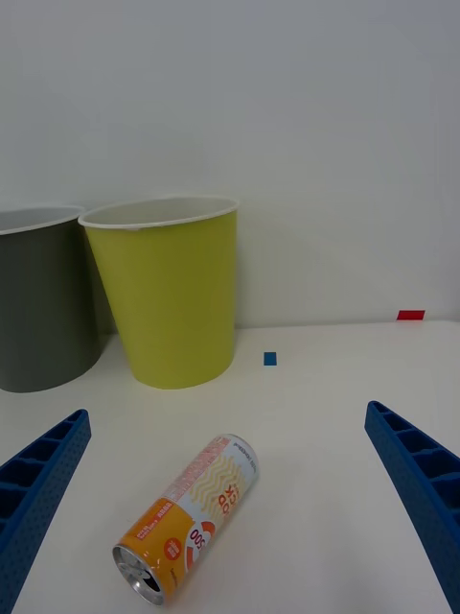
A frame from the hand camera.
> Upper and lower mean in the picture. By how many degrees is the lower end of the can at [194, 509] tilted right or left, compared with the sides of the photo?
Left by 38°.
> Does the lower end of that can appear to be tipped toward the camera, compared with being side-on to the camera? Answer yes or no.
Yes.
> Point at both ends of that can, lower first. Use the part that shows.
[132, 587] and [247, 444]
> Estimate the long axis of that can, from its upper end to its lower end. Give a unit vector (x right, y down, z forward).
x=-0.54, y=0.38, z=-0.75
